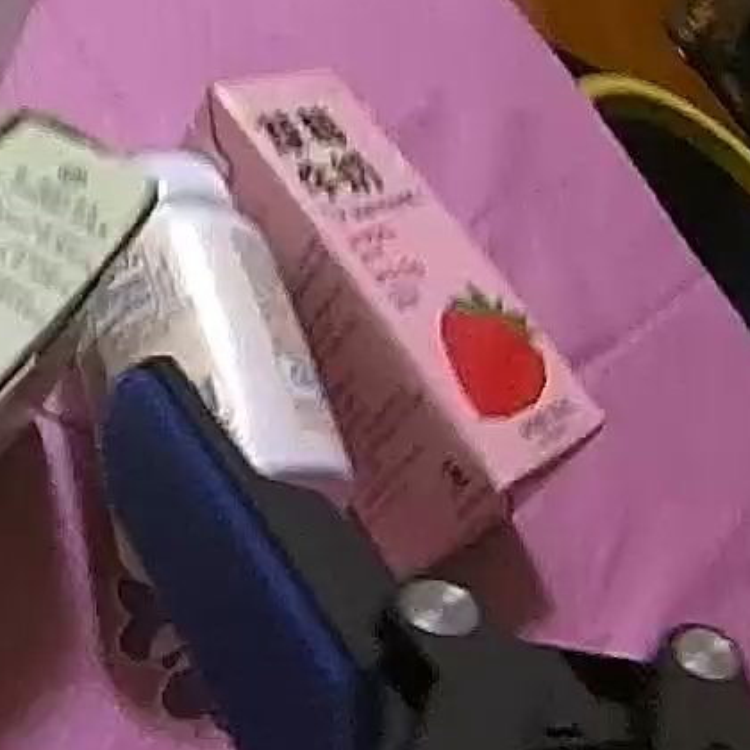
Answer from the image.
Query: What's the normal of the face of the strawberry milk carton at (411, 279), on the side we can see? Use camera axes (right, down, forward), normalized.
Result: (0.51, -0.58, -0.63)
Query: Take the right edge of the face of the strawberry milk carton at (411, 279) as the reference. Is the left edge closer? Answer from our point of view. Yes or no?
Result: Yes
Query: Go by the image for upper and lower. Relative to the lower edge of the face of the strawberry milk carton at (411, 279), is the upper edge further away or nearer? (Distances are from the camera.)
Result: Further away
